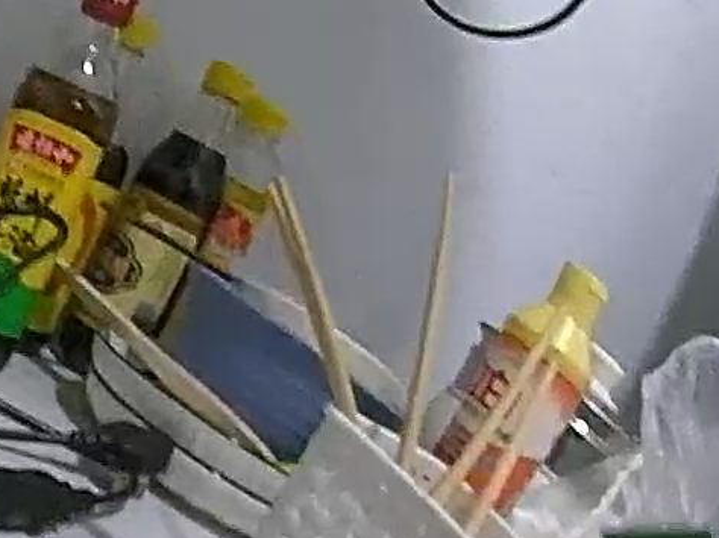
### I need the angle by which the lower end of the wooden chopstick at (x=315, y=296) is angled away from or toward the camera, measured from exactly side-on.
1 degree away.

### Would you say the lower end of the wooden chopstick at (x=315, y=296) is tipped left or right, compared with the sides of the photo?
Right.

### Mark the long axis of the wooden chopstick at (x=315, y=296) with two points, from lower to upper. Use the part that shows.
(x=348, y=417) and (x=274, y=177)

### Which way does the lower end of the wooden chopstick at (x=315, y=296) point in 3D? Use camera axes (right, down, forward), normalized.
(0.26, 0.97, -0.01)

